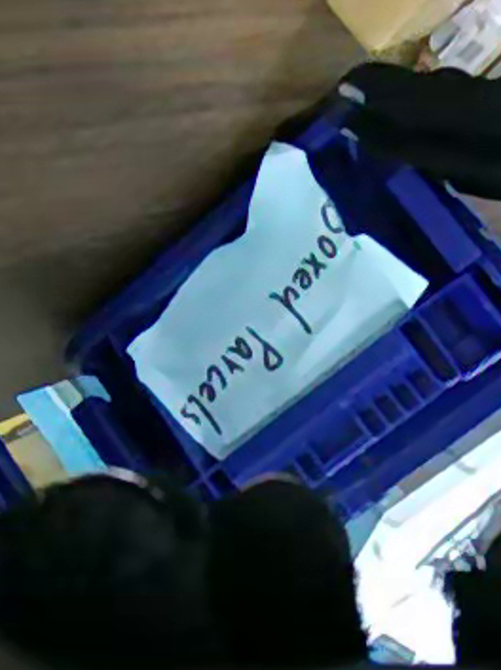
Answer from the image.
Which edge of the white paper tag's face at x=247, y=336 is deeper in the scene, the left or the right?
The left edge
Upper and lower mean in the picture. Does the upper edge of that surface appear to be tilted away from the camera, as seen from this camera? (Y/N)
N
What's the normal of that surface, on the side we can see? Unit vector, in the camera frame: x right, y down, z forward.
x=-0.35, y=0.17, z=-0.92
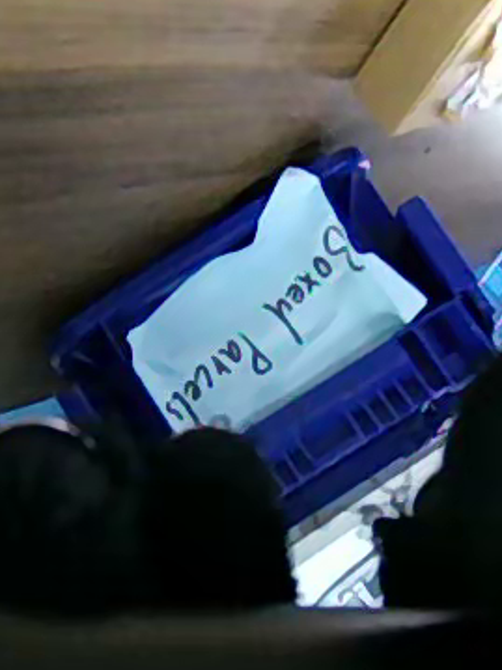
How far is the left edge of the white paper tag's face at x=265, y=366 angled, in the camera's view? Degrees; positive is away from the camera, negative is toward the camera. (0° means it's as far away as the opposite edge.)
1
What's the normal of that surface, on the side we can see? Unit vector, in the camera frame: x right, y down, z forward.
x=-0.03, y=-0.18, z=-0.98
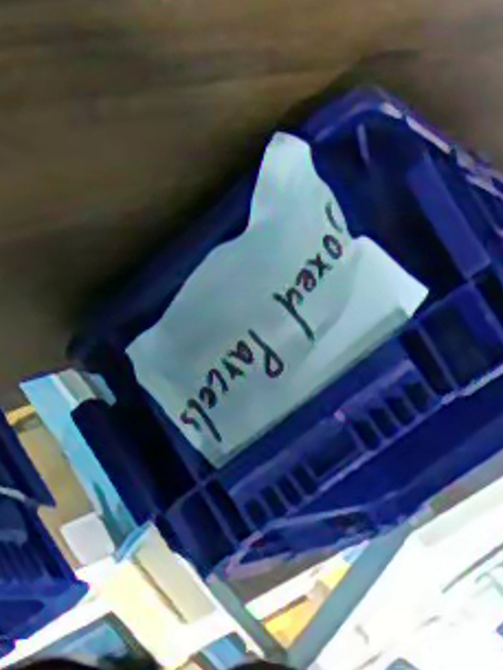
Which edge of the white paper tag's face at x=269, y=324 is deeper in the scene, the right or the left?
The left edge
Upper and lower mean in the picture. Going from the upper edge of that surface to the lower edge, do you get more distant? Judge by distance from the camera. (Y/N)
Y
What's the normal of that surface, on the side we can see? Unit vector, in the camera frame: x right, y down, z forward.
x=-0.41, y=0.14, z=-0.90
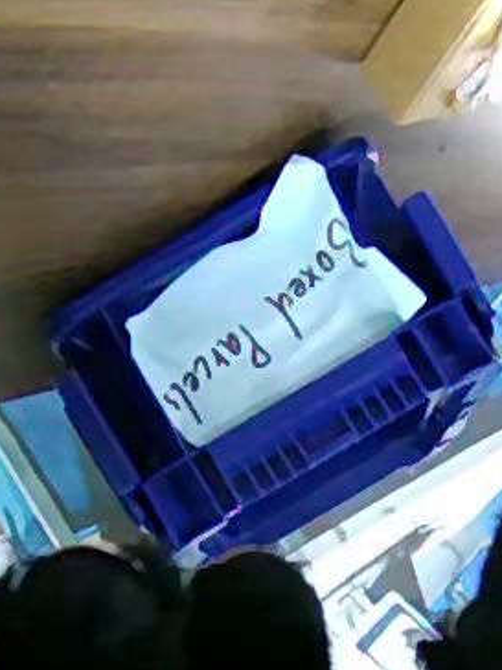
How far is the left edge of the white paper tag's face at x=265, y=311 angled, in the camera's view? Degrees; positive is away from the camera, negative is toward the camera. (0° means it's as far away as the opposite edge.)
3
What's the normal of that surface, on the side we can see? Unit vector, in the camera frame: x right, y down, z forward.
x=-0.07, y=-0.11, z=-0.99
